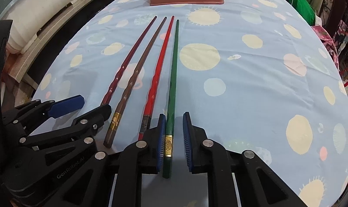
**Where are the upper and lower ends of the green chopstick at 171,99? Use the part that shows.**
177,19 and 166,178

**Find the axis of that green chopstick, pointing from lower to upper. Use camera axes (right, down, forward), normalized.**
[0.06, -0.89, 0.45]

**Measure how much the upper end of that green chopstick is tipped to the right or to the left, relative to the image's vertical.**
right by 4°

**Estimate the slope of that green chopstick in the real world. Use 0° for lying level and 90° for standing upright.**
1°

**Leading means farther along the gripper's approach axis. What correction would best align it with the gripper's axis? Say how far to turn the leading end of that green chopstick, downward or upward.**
turn it down by 40°

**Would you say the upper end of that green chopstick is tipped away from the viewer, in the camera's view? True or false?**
true

